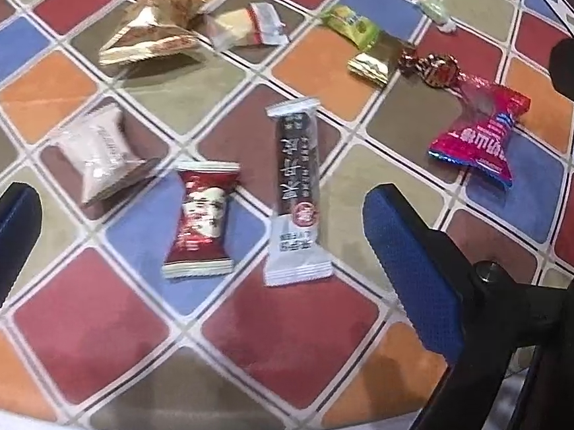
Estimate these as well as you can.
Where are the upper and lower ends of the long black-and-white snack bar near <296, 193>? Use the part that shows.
<297, 98> and <292, 288>
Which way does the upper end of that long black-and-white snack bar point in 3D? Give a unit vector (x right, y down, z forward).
x=0.03, y=-0.95, z=0.30
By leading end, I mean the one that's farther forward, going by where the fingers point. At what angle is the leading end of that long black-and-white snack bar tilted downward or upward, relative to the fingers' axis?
38 degrees up
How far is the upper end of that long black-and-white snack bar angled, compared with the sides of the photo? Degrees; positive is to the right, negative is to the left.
1
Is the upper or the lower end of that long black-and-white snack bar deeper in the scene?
upper
